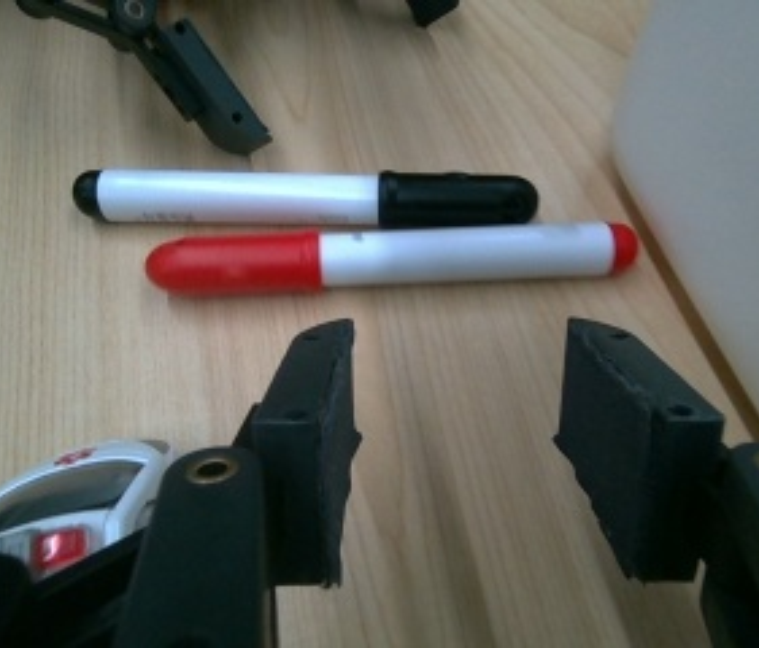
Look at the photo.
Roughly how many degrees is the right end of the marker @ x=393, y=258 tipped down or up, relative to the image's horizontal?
2° up
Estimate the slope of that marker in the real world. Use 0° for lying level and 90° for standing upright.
0°
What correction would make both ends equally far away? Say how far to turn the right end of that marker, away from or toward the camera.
Turn it 4° toward the camera
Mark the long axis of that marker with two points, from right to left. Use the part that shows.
x=636, y=250 and x=146, y=268
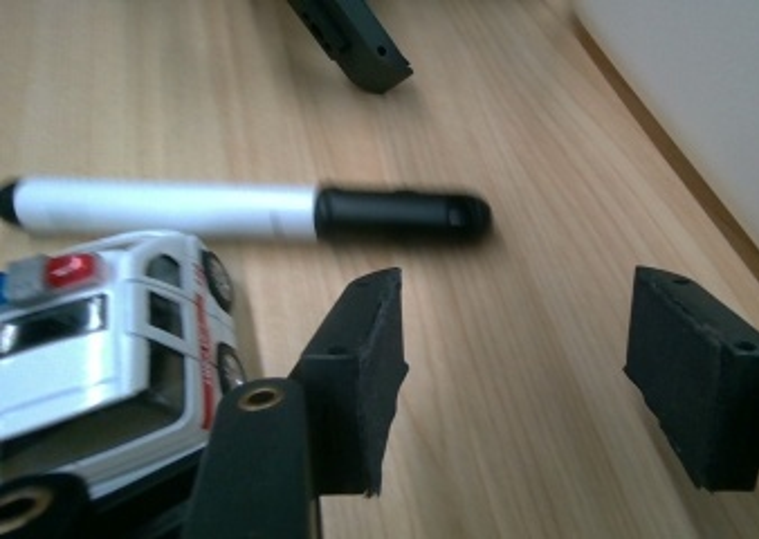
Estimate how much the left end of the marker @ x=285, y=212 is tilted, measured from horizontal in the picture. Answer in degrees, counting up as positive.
2
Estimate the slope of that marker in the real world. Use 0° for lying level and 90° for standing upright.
2°
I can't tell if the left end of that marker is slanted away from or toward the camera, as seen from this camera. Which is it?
Away from the camera
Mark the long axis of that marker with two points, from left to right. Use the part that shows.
x=0, y=204 and x=490, y=217
